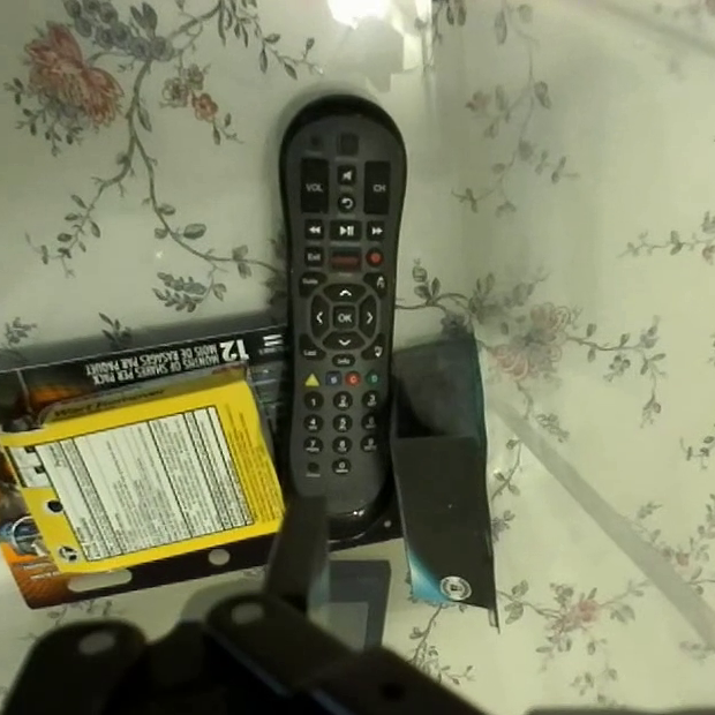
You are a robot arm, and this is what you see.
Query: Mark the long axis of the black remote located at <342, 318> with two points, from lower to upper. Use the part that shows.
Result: <342, 527> and <342, 96>
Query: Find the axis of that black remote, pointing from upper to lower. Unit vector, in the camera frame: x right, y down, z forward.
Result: (-0.01, 0.95, 0.31)
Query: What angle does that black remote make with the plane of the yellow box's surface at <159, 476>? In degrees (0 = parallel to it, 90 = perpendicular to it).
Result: 10 degrees
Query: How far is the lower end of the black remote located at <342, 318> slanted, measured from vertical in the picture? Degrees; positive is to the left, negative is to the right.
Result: 0
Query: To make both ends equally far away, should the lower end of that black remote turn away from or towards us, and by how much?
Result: turn it towards us by 17 degrees
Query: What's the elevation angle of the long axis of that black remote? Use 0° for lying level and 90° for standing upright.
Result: 6 degrees
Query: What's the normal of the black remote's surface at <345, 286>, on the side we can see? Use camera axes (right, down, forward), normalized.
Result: (0.20, 0.31, -0.93)
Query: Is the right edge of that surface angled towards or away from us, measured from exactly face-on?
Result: away
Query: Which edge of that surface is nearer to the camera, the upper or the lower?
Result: upper
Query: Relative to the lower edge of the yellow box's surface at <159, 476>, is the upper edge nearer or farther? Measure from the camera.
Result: nearer
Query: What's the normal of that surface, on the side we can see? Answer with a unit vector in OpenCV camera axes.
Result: (0.14, 0.46, -0.87)
